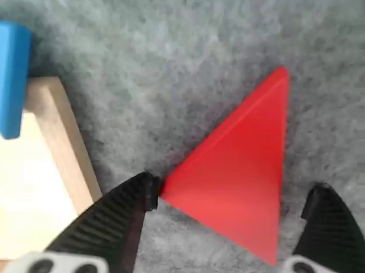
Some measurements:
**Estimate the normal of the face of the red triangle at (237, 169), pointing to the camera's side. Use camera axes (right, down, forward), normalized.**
x=-0.05, y=0.56, z=-0.83

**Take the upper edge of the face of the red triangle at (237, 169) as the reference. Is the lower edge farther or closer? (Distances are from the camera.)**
Farther

